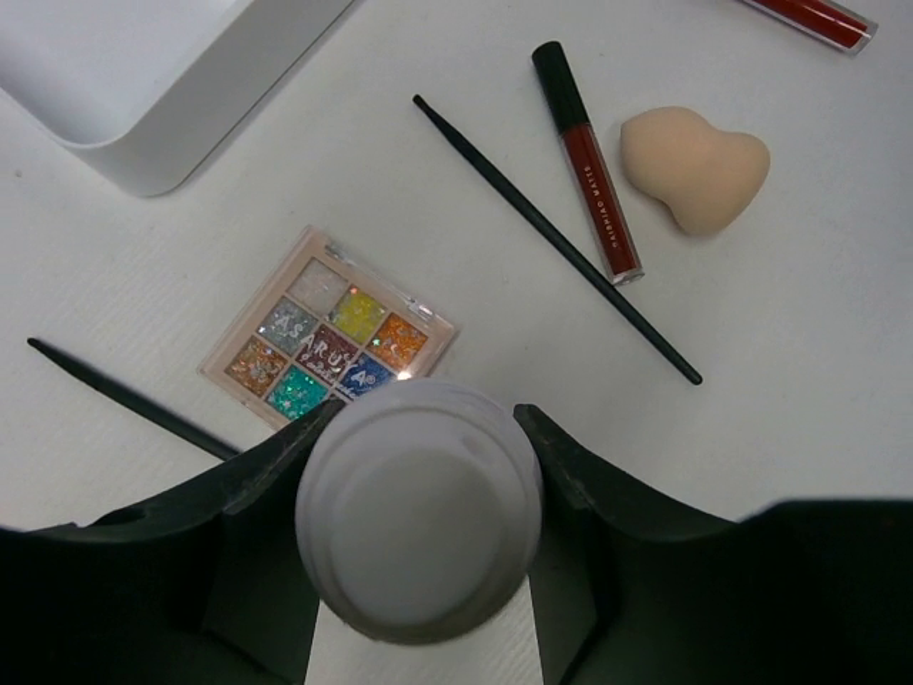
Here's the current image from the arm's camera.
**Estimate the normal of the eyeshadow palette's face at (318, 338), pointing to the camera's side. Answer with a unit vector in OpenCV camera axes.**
(0.02, -0.15, -0.99)

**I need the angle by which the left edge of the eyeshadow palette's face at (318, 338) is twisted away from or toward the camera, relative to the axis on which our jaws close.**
Toward the camera by 1°

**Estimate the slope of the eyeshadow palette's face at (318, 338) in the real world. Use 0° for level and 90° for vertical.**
1°

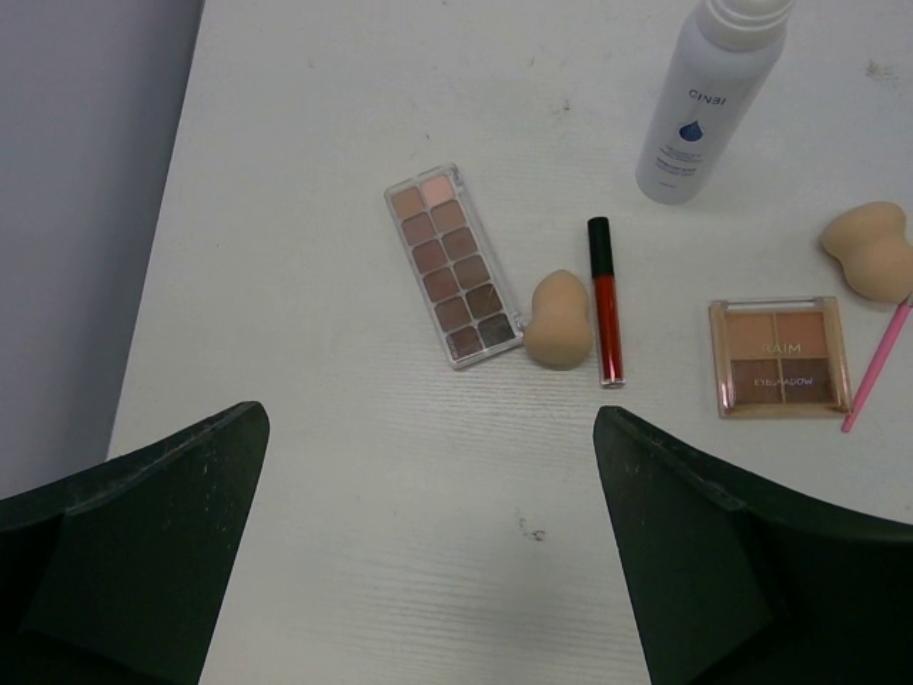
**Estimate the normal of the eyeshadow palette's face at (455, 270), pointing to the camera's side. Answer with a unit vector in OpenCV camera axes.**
(-0.15, -0.23, -0.96)

